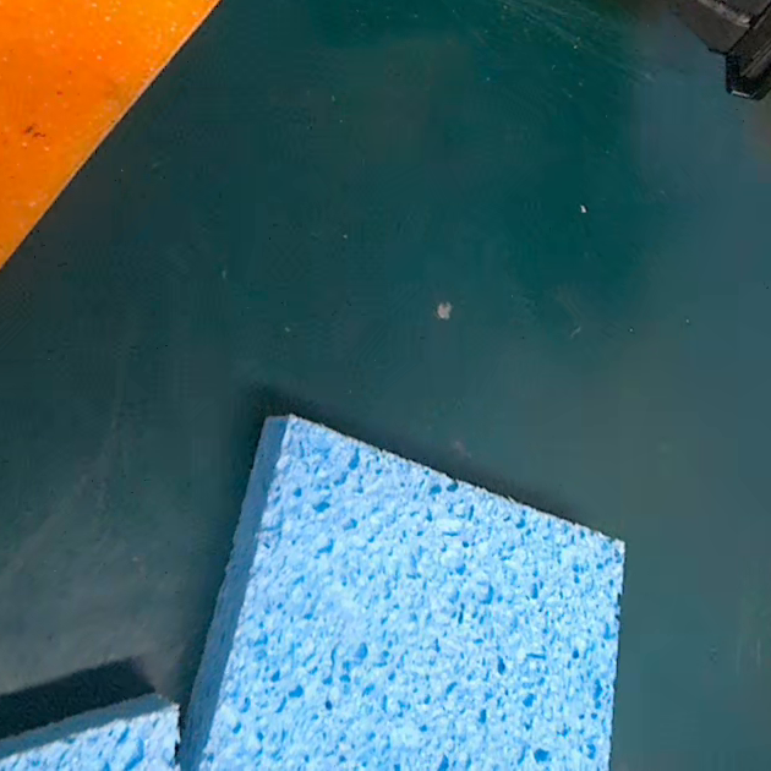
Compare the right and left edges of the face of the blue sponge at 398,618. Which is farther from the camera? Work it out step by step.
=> Normal (right, down, forward): (0.53, -0.04, -0.85)
Result: Right
